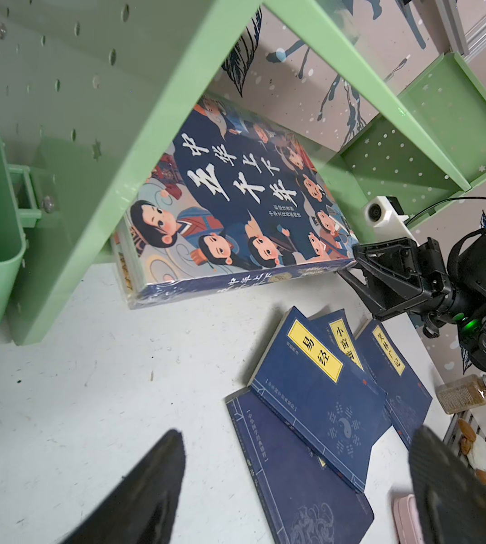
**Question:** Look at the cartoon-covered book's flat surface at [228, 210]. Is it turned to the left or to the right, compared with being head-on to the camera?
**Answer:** to the right

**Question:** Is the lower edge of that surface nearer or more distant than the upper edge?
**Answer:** nearer

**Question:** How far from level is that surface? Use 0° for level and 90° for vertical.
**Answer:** 1°

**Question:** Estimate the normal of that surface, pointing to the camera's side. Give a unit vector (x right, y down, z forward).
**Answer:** (0.57, -0.50, -0.65)

